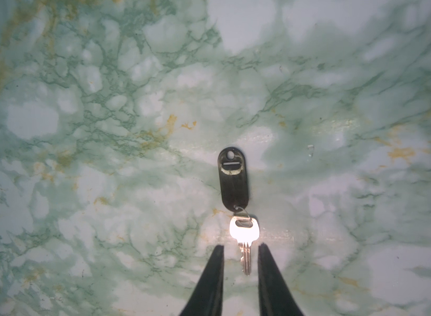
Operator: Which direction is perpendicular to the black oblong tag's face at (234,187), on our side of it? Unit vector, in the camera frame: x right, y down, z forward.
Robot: x=-0.35, y=0.28, z=-0.89
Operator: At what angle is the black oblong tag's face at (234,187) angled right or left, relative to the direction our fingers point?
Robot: 14 deg left
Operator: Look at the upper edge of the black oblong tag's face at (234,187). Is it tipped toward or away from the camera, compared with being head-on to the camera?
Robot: toward
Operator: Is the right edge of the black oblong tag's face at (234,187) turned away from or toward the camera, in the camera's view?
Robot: toward
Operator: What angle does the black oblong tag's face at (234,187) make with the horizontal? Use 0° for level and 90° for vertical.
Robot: 4 deg
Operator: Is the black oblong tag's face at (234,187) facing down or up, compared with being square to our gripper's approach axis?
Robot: up
